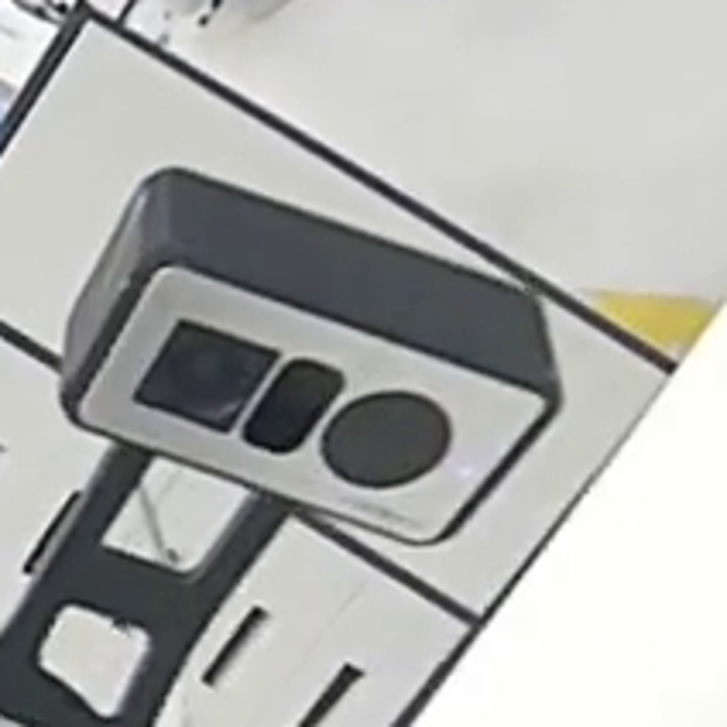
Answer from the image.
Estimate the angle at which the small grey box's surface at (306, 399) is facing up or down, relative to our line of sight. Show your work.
Normal (right, down, forward): [0.05, 0.46, -0.89]
Result: 28° down
